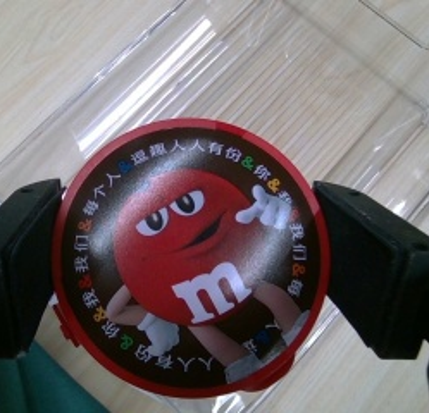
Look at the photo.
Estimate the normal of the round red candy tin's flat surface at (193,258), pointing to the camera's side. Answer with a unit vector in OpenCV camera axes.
x=0.13, y=-0.16, z=-0.98
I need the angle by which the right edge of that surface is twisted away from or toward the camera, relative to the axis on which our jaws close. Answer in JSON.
{"direction": "toward", "degrees": 1}
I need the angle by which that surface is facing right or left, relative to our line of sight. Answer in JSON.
{"direction": "right", "degrees": 4}
